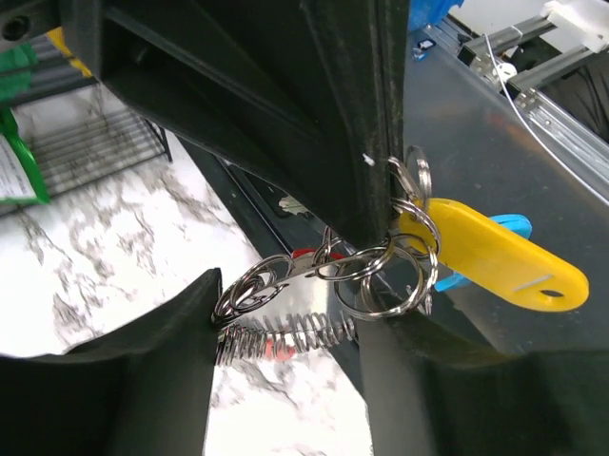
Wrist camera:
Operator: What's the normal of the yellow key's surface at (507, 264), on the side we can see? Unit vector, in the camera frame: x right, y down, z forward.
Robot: (-0.45, 0.66, -0.60)
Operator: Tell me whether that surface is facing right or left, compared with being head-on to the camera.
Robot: Left.
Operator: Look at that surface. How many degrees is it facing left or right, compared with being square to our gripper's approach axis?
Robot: 26° left.
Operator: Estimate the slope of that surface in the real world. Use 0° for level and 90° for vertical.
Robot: 83°.
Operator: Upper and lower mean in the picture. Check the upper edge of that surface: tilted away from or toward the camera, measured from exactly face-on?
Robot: Toward.
